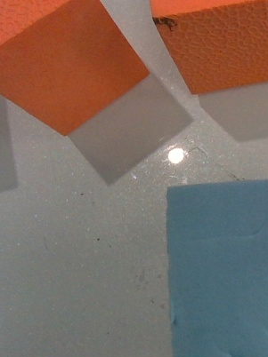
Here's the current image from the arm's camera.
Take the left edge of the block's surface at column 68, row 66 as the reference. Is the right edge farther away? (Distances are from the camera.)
Yes.
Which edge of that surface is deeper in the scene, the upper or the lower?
Lower.
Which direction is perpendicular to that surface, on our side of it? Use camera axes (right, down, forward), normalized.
[0.53, 0.72, -0.44]
